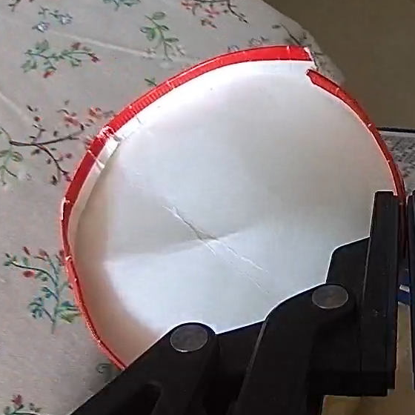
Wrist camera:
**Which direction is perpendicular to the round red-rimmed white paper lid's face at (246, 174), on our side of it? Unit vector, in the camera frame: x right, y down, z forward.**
(-0.46, -0.05, -0.88)

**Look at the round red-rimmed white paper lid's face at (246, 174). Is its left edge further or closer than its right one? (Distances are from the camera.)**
further

